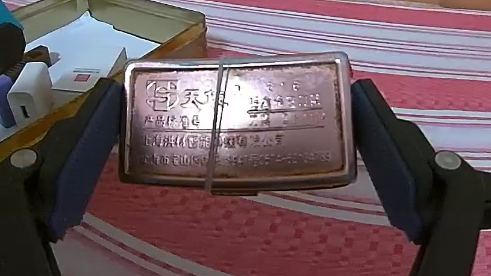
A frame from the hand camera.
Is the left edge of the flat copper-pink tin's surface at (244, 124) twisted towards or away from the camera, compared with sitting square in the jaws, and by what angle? 8° away from the camera
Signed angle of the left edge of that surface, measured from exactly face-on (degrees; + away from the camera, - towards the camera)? 7
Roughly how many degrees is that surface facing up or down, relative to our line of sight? 14° up
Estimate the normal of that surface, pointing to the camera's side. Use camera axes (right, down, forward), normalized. (-0.11, -0.20, -0.97)
